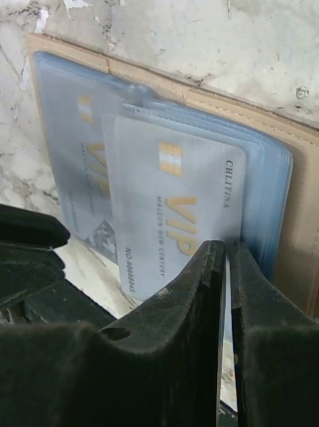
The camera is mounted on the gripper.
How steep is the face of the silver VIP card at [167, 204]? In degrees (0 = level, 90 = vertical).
6°

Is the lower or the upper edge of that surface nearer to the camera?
upper

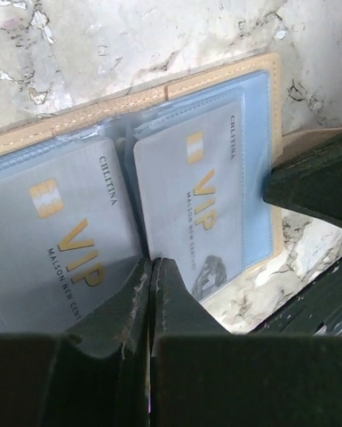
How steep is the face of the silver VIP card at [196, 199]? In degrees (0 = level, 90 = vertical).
6°

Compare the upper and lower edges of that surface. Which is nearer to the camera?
upper

